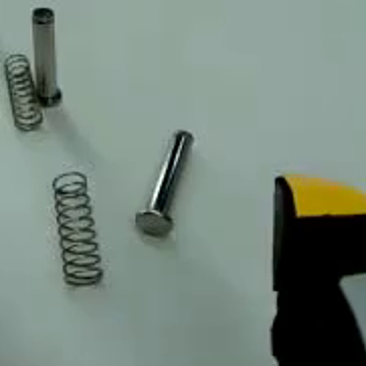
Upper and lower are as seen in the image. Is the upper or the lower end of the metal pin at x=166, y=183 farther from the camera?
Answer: the upper end
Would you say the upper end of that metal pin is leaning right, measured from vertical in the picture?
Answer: yep
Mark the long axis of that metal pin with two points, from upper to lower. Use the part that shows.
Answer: x=183, y=131 and x=148, y=234
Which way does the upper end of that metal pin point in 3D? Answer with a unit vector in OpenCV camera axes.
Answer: x=0.19, y=-0.71, z=0.67
